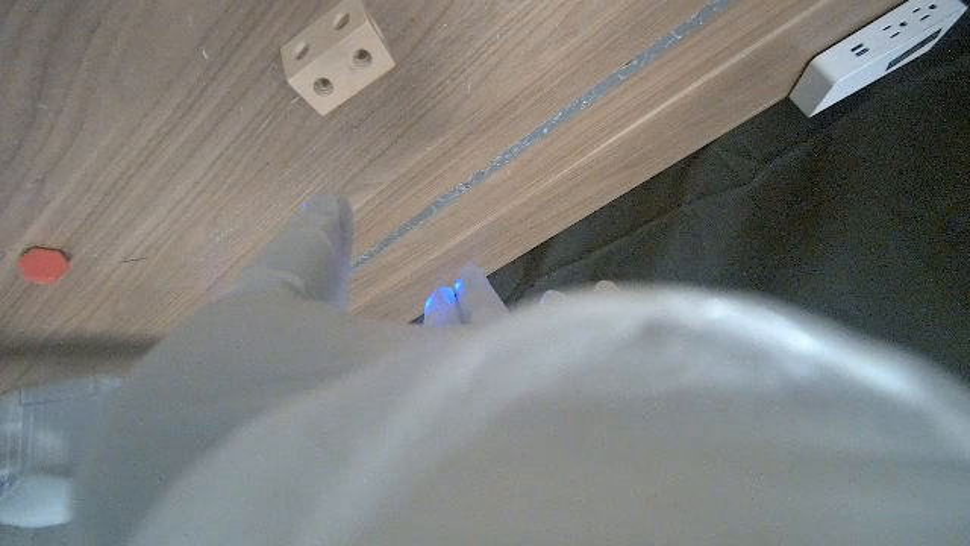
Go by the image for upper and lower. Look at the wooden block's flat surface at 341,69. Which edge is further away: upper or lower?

the lower edge

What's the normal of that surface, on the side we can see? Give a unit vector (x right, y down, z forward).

(0.32, 0.84, -0.43)

